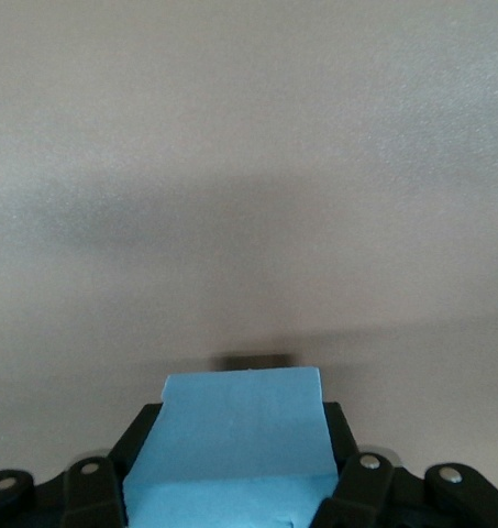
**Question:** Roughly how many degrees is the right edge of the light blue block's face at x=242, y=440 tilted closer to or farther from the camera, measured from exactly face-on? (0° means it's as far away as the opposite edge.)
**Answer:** Closer by 6 degrees

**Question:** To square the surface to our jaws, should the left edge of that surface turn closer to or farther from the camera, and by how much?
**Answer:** Turn it closer to the camera by 1 degree

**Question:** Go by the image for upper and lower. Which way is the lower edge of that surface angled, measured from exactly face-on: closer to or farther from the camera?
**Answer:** Closer

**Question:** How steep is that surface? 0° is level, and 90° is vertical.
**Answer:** 86 degrees

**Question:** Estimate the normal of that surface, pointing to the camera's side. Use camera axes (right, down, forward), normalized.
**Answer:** (-0.05, -0.96, -0.28)

